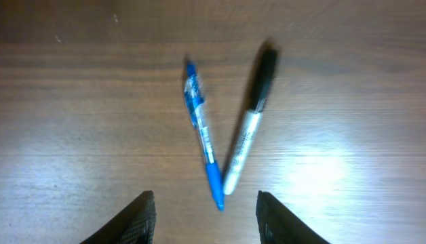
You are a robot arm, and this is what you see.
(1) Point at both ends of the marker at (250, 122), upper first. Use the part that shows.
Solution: (273, 48) and (227, 195)
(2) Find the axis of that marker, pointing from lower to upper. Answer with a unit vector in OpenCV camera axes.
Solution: [0.23, -0.91, -0.34]
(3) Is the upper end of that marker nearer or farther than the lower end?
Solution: nearer
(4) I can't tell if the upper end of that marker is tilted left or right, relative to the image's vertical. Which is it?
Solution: right
